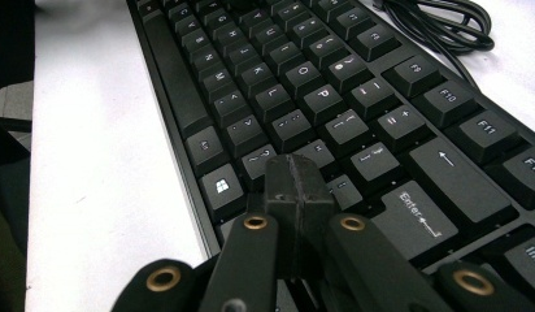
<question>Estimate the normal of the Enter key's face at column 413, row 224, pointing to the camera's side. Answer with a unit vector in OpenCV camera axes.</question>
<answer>x=-0.21, y=-0.48, z=-0.85</answer>
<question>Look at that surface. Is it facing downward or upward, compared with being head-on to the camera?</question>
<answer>Up</answer>
